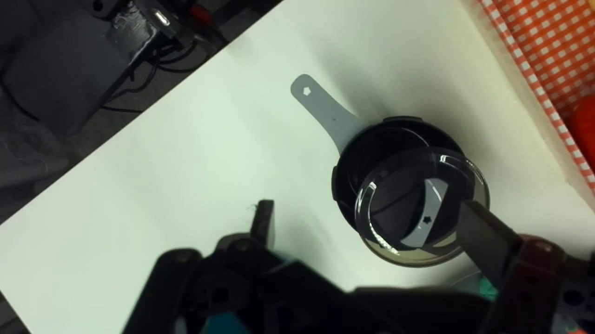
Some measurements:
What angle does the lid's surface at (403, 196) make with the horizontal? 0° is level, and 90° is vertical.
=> 6°
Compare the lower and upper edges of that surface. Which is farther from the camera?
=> lower
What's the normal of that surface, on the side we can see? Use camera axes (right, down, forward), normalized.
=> x=-0.11, y=0.27, z=-0.96
